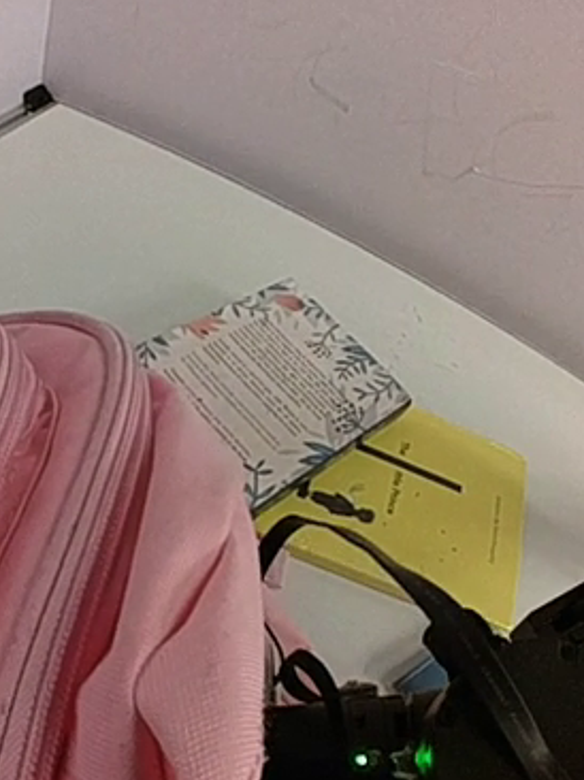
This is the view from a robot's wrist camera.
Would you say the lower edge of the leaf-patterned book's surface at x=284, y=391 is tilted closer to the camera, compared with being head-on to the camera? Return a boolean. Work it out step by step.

Normal (right, down, forward): (0.30, -0.60, -0.75)
Result: true

